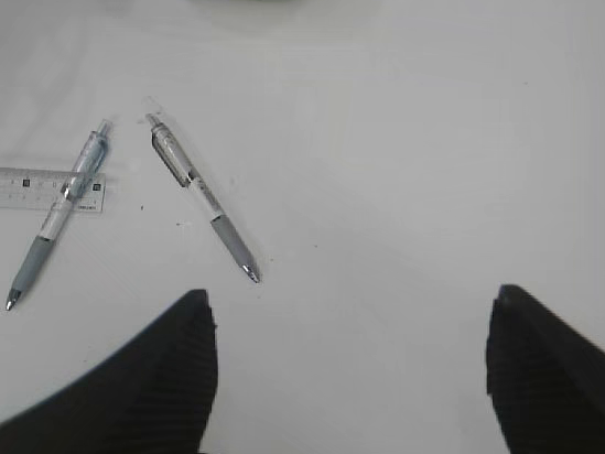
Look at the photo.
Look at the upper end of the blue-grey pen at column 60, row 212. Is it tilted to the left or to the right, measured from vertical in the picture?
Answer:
Right.
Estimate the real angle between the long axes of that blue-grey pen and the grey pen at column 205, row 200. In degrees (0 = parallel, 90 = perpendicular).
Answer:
58°.
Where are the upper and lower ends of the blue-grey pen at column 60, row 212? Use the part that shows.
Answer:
column 109, row 122 and column 7, row 310
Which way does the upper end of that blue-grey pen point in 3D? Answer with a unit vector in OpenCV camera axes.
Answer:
(0.38, -0.91, 0.15)
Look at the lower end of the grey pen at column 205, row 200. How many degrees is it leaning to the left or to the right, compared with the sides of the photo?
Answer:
Right by 35°.
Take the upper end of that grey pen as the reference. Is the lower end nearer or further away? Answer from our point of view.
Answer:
Nearer.
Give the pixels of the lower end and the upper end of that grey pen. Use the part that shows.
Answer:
column 261, row 280 and column 145, row 115
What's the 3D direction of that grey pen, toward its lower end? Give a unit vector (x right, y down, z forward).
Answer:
(0.58, 0.81, -0.11)
